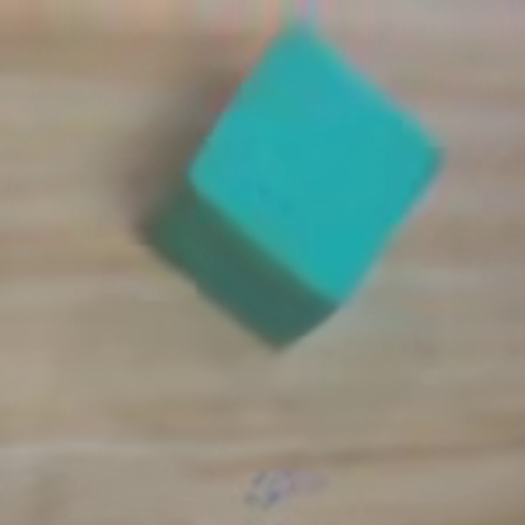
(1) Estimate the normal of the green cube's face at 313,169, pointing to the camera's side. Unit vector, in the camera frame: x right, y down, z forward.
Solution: x=0.26, y=-0.27, z=-0.93
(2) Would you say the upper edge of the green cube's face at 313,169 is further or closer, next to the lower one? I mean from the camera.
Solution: further
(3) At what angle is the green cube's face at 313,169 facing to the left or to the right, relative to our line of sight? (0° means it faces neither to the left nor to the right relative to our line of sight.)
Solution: right by 18 degrees
